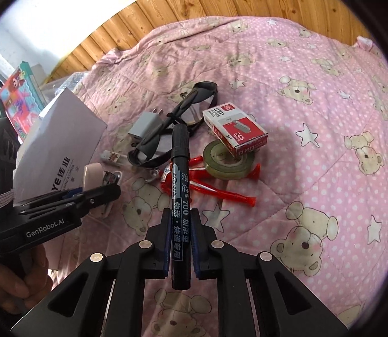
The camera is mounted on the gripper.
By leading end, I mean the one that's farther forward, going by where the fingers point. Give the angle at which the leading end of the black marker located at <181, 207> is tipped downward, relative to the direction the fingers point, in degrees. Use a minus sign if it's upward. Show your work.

Ends: upper <180, 124>; lower <180, 290>
Axis, lower to upper (right, down, forward): [-0.03, -0.91, 0.42]
Fingers: [-0.09, -0.24, 0.97]
Result: -51

